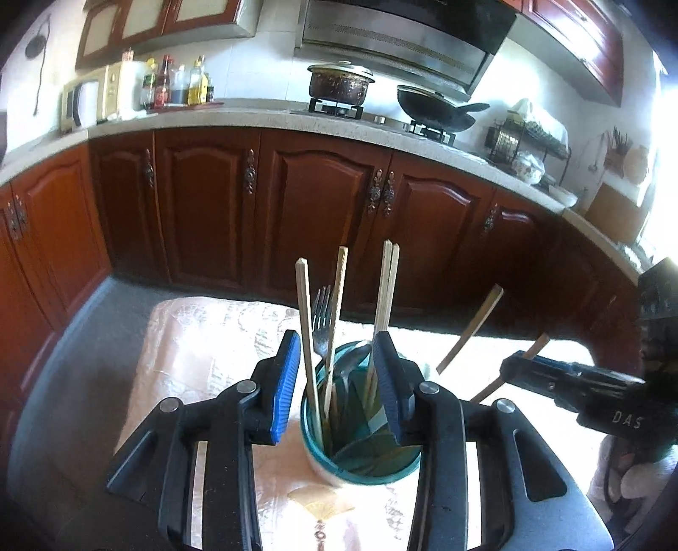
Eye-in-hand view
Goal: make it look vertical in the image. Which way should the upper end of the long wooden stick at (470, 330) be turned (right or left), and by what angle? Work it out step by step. Ends: upper (500, 287); lower (437, 372)
Result: turn it left by 37 degrees
